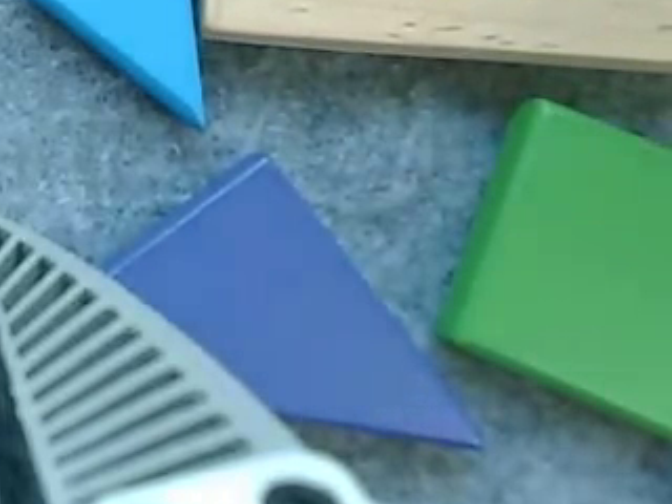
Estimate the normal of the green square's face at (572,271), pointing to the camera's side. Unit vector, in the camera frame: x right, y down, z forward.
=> (0.21, 0.01, -0.98)
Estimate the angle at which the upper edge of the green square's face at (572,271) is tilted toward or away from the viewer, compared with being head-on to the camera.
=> 1° toward the viewer
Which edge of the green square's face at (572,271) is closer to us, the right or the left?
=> the left edge
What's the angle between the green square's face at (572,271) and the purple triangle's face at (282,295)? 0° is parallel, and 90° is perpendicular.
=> 4°
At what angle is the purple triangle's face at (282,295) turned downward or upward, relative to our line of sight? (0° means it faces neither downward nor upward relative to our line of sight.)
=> 0°
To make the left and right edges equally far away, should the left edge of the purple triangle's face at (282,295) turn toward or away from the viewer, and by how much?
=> turn it 12° away from the viewer
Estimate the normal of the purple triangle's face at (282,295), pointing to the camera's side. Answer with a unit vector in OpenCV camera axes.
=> (0.25, -0.04, -0.97)
